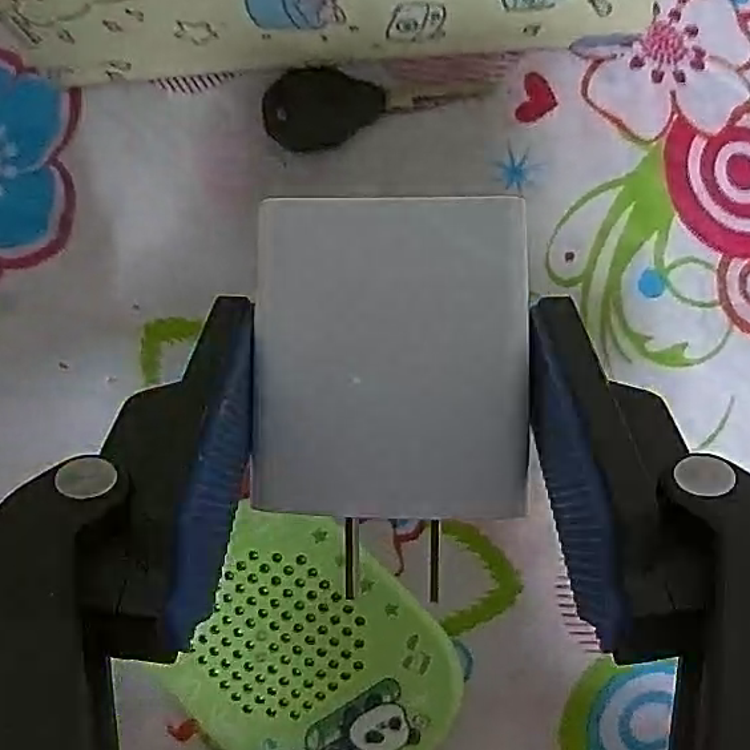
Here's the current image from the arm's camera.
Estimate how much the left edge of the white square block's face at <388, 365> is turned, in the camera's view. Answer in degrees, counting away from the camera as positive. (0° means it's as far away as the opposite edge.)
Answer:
7
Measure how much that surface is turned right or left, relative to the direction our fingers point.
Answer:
8 degrees left.
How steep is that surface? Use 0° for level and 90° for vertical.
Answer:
11 degrees.
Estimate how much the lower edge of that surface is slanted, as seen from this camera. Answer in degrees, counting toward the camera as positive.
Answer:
-2
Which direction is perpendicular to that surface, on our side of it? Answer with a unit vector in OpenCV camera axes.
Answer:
(-0.14, 0.05, -0.99)
